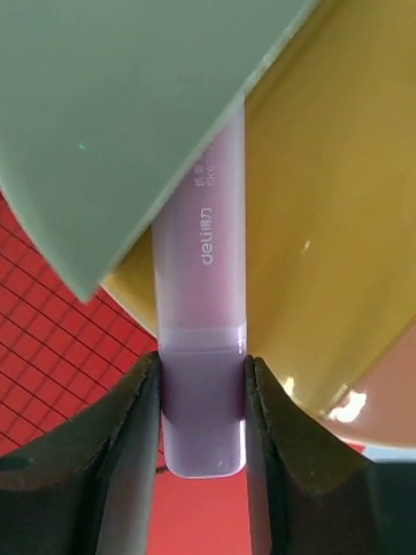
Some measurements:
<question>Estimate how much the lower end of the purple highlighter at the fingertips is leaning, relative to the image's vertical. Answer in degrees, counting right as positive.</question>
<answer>-3</answer>
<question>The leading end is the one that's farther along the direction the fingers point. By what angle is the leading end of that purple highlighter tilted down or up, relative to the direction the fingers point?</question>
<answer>50 deg up</answer>
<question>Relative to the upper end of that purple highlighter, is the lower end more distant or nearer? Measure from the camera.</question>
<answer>More distant</answer>
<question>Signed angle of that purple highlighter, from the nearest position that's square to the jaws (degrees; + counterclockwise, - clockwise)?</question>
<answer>-3</answer>
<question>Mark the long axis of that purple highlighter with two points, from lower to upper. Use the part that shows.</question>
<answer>(x=196, y=477) and (x=214, y=106)</answer>
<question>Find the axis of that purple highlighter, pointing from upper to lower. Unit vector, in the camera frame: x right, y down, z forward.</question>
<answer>(-0.05, 0.99, 0.14)</answer>
